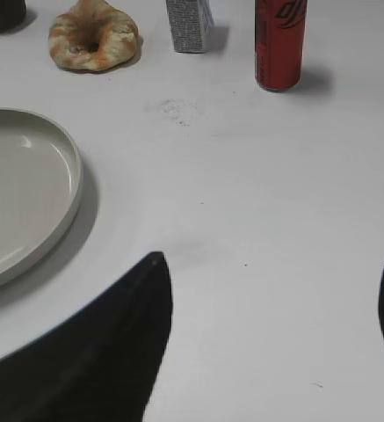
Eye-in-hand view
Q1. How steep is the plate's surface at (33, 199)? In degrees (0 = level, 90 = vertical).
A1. 6°

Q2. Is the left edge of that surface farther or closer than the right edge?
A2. farther

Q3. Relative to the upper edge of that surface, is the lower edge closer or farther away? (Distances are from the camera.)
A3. closer

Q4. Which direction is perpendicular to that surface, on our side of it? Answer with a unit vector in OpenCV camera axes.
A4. (-0.24, -0.50, -0.83)

